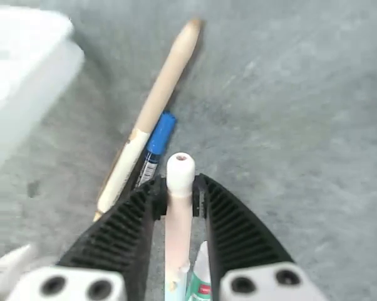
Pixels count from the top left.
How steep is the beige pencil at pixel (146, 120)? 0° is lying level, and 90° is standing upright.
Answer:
2 deg
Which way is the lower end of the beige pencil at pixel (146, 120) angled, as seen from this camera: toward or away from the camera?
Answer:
away
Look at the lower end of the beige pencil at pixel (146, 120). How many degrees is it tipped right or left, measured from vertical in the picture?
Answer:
left by 27 deg
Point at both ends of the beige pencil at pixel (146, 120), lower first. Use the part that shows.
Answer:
(95, 221) and (197, 18)
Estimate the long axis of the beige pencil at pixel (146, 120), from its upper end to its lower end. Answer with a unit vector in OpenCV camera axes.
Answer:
[-0.47, 0.82, 0.33]
